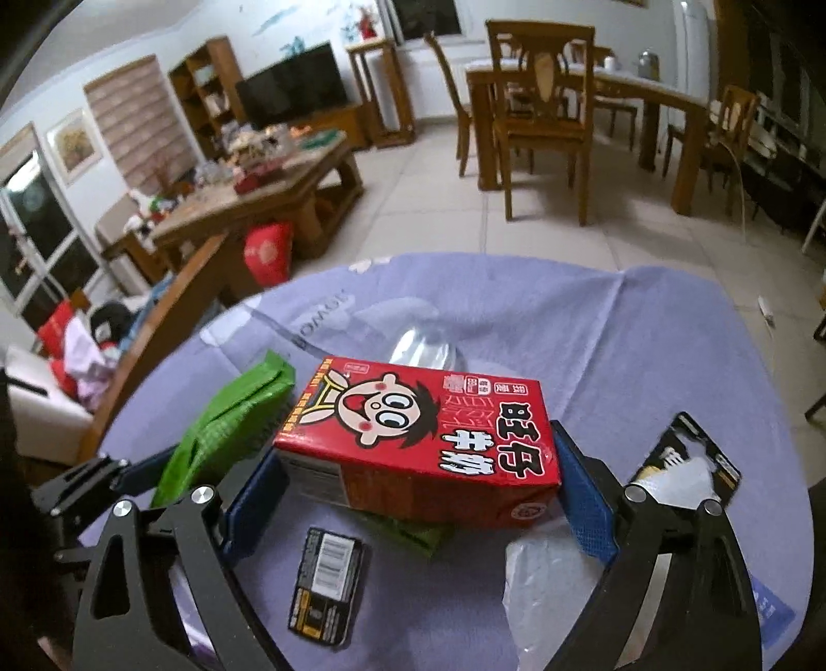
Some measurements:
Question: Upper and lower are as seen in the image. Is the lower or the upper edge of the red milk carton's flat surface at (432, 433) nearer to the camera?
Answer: the lower edge

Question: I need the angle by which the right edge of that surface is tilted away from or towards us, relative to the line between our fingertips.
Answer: 3 degrees away from us

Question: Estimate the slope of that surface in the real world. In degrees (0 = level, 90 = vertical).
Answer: 24 degrees

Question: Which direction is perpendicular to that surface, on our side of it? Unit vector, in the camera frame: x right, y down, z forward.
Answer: (0.06, -0.83, -0.56)

